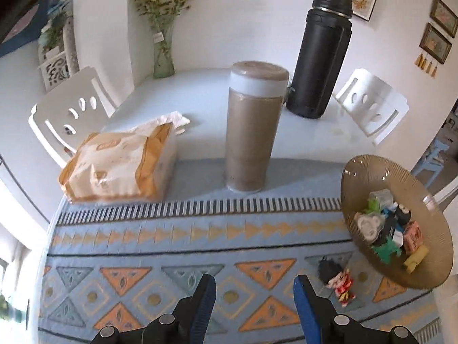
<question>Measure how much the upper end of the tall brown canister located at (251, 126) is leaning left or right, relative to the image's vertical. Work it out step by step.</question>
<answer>Ends: upper (260, 61); lower (243, 191)
Result: 7 deg right</answer>
